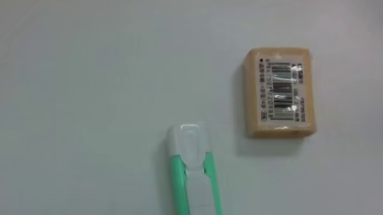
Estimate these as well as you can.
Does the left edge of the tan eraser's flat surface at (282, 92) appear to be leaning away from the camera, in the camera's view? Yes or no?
no
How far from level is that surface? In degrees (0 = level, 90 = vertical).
1°
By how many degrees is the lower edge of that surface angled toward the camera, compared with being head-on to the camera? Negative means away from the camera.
20
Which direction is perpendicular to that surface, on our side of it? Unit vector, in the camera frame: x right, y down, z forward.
(0.16, -0.30, -0.94)
